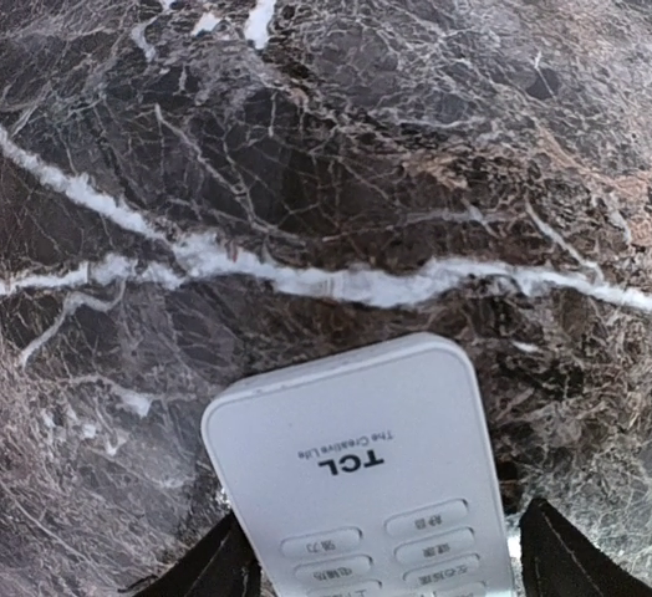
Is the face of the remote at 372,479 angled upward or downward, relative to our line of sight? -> Down.
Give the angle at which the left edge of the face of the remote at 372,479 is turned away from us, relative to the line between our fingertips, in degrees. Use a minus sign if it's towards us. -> -5
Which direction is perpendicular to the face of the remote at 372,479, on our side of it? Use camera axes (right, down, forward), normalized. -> x=-0.06, y=0.07, z=-1.00
